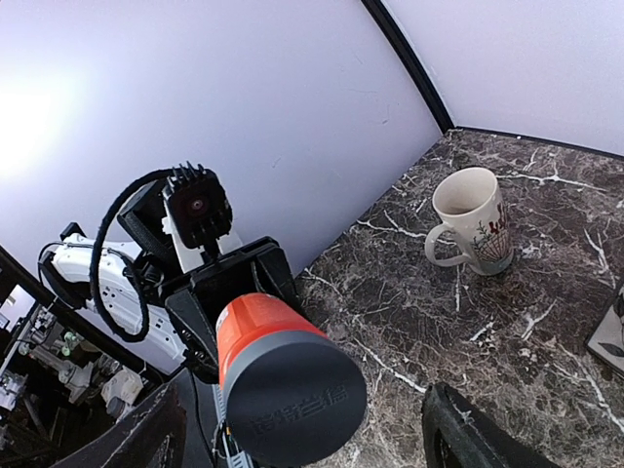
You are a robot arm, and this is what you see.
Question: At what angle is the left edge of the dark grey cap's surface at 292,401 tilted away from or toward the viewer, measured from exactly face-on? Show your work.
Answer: Normal (right, down, forward): [0.26, -0.02, -0.97]
Result: toward the viewer by 13 degrees

